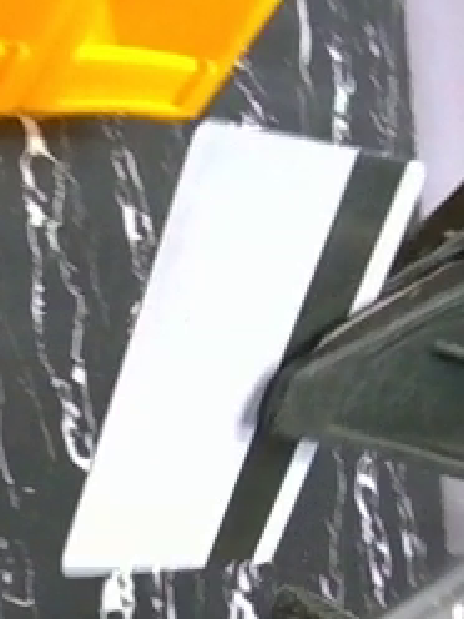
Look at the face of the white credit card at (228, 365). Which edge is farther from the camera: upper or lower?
the lower edge
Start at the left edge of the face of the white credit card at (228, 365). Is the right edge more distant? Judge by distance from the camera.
yes
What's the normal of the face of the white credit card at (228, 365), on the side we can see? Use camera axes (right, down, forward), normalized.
[0.58, 0.34, -0.74]
